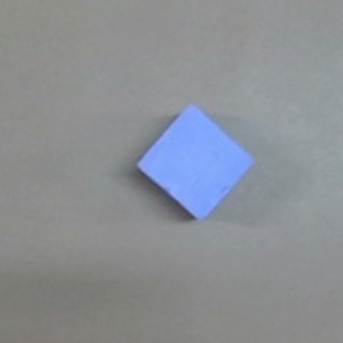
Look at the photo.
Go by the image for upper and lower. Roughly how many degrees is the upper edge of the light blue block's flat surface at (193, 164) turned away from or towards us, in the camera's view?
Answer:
4° away.
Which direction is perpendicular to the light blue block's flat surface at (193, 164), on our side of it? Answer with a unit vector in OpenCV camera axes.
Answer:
[0.01, -0.07, -1.00]
